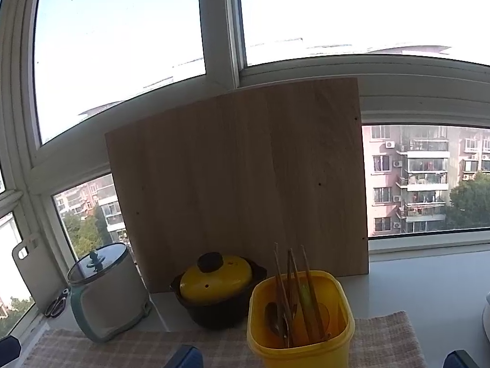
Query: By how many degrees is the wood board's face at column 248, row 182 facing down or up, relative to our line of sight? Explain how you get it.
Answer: Normal (right, down, forward): (-0.22, 0.20, -0.96)
Result: 11 deg down
